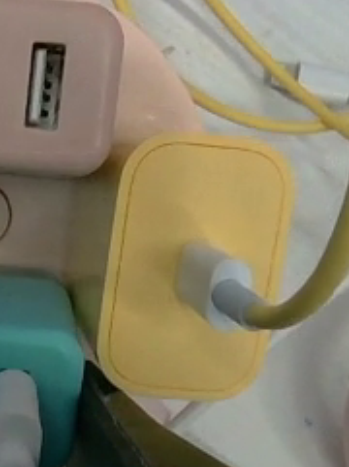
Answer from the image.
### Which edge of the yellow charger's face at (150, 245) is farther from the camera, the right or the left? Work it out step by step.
Normal (right, down, forward): (0.30, 0.00, -0.95)
Result: The right edge.

